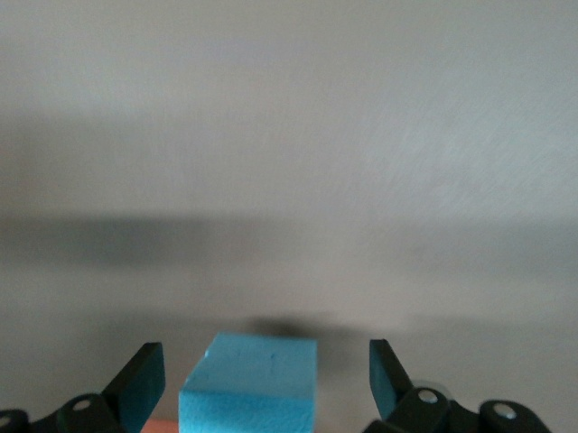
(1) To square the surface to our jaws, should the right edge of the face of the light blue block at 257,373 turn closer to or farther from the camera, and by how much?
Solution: turn it 4° closer to the camera
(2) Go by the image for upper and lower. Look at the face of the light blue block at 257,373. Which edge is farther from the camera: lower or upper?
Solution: the upper edge
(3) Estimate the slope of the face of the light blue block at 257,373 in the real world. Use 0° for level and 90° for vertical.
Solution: 88°
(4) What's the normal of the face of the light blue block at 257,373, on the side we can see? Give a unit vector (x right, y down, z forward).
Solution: x=0.06, y=-0.99, z=-0.09
